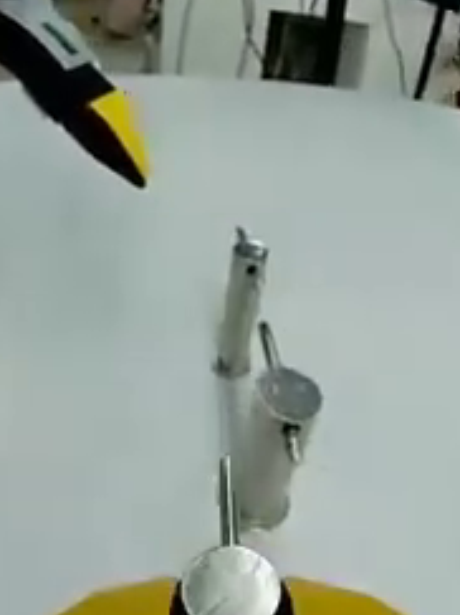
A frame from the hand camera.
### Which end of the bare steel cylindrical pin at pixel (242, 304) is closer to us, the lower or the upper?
Upper

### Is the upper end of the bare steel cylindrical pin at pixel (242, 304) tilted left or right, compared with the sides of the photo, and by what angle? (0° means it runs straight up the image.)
10° right

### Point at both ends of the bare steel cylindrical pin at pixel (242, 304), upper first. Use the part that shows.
(254, 231) and (228, 376)

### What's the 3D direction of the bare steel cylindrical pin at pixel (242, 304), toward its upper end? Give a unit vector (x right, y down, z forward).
[0.12, -0.76, -0.64]

